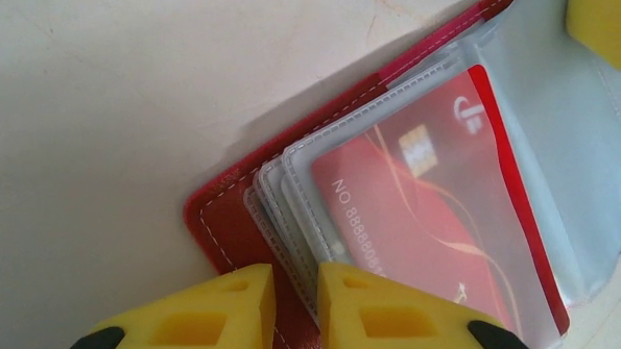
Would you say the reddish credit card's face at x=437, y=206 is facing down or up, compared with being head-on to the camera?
Down.
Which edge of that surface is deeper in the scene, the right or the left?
Right.
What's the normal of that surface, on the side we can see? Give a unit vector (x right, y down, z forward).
x=0.45, y=0.15, z=-0.88
